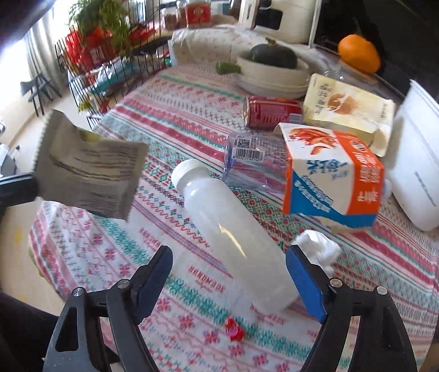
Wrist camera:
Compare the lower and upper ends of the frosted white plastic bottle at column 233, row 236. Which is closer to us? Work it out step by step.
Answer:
Ends: lower column 285, row 309; upper column 183, row 161
Axis, upper to lower (right, down, forward): [0.52, 0.71, -0.47]
Result: The lower end
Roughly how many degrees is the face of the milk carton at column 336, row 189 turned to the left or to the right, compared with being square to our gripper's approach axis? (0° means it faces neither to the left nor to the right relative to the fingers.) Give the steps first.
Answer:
Normal (right, down, forward): [-0.10, 0.19, -0.98]
Fingers: [0.06, -0.17, 0.98]
Result: To the left by 3°
